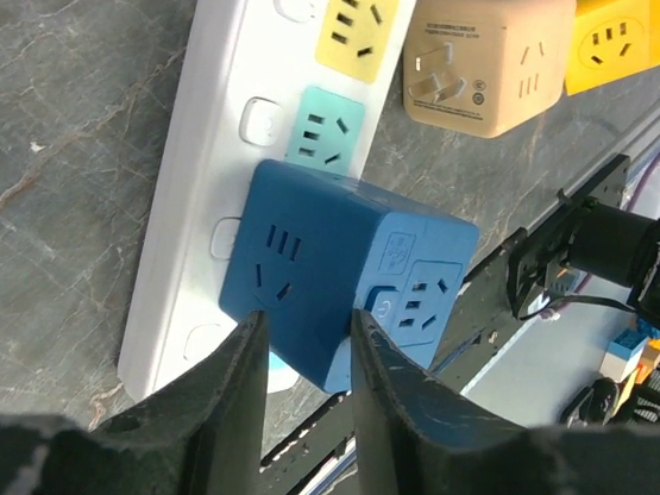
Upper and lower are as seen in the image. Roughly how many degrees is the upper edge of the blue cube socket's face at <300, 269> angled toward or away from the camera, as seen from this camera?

Away by 4°.

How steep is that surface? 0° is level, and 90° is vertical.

89°.

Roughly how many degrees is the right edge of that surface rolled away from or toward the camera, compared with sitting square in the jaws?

Toward by 43°.

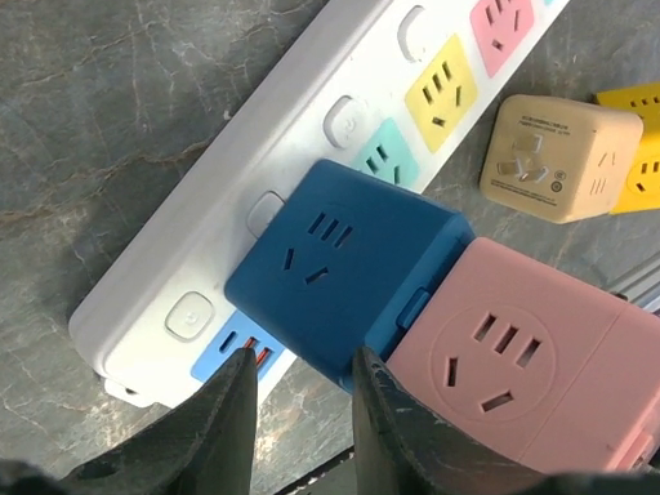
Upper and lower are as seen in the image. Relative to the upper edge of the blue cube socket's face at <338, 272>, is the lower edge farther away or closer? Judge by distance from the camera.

Closer.

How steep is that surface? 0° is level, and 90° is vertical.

90°.

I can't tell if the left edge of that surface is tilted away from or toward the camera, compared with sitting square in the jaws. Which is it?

Away.

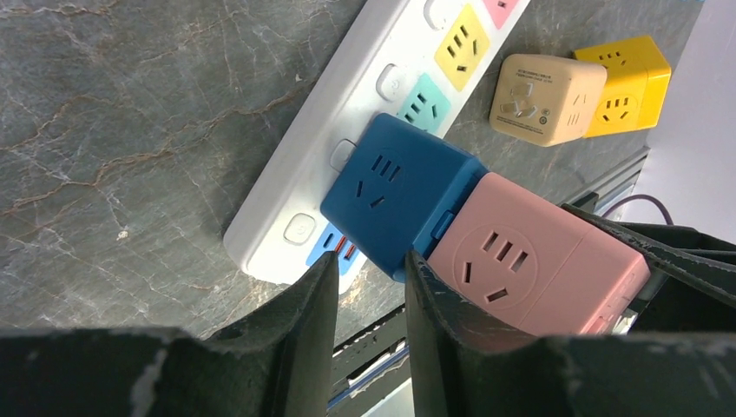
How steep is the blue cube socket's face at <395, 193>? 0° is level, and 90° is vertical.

90°.

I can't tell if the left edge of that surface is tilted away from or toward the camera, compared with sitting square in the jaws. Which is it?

Away.

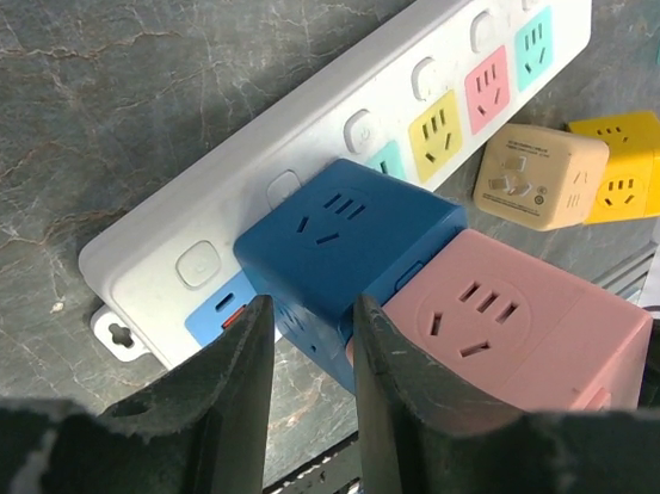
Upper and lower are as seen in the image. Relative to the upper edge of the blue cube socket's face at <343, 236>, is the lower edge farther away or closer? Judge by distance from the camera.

Closer.

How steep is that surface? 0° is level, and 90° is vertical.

88°.

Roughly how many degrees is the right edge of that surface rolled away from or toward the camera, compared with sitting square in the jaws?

Toward by 18°.

